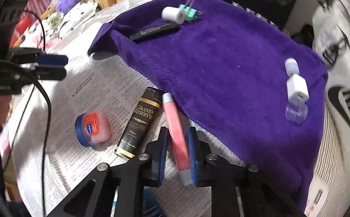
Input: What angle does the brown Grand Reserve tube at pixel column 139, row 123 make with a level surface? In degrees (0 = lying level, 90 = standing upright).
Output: 2 degrees
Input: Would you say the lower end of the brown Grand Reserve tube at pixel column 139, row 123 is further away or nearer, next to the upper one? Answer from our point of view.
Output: nearer
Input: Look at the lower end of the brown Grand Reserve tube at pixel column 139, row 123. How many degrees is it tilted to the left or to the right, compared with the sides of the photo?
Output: 28 degrees left
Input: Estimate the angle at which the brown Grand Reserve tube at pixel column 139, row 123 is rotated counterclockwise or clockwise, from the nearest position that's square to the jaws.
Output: 30 degrees CW
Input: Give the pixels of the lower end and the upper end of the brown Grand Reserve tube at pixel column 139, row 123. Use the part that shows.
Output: column 121, row 158 and column 158, row 88
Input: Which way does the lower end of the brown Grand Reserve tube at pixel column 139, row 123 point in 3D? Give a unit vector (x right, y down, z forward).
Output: x=-0.39, y=0.84, z=-0.39
